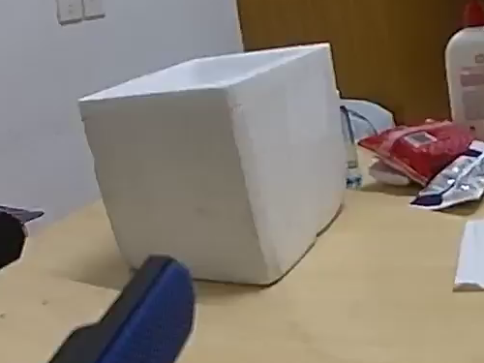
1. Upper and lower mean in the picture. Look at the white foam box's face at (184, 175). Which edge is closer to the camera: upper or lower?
Upper.
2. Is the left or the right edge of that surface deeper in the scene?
Left.
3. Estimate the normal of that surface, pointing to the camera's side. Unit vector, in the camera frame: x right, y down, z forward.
(-0.52, 0.37, -0.77)
